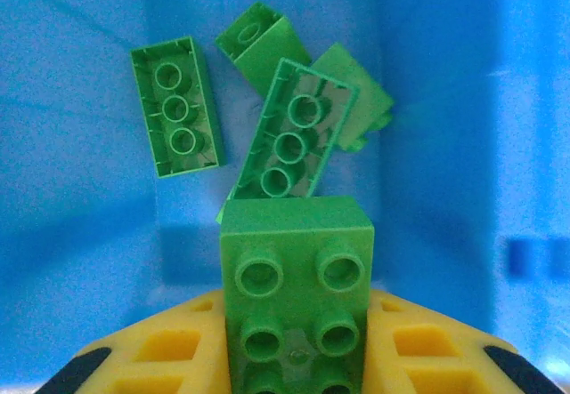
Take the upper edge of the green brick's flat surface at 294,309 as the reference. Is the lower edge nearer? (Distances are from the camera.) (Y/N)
N
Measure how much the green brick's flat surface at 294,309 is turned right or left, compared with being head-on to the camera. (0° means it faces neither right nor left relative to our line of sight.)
6° right
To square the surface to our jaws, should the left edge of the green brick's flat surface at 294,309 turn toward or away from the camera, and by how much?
turn it 5° away from the camera
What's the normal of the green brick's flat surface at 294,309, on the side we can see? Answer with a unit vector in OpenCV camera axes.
x=0.07, y=0.28, z=-0.96
